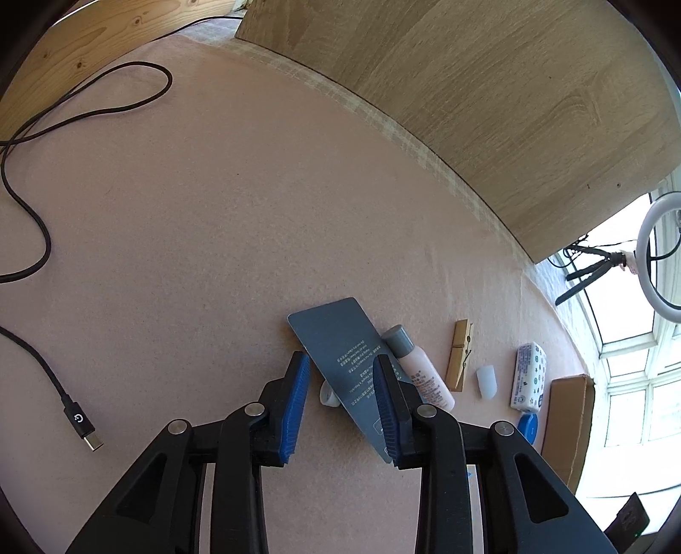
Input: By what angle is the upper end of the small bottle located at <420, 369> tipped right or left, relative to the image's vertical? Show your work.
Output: Ends: upper <389, 328>; lower <450, 411>
Result: 37 degrees left
